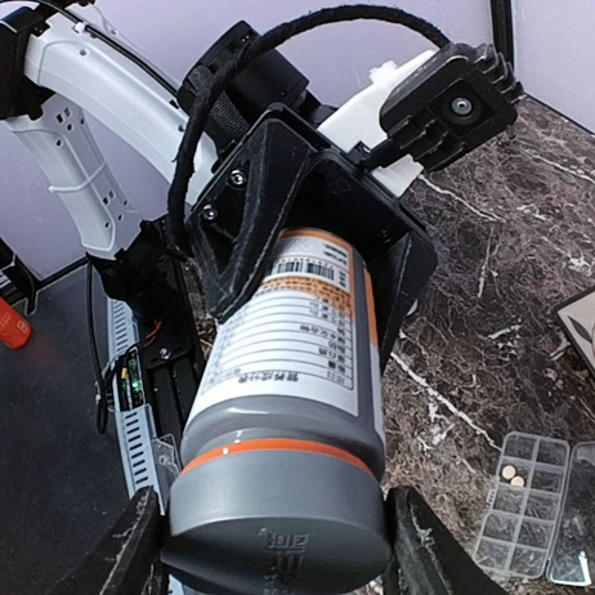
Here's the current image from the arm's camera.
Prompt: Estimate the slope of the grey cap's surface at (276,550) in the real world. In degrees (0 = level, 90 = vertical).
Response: 66°

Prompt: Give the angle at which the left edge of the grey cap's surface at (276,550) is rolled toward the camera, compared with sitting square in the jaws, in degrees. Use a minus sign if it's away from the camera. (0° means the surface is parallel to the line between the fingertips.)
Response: 1

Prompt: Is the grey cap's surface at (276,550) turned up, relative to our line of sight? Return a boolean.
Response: false

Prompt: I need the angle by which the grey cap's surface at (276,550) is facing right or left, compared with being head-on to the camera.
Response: right by 1°

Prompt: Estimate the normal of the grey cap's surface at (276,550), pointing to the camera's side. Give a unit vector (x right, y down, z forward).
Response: (0.05, 0.42, -0.90)

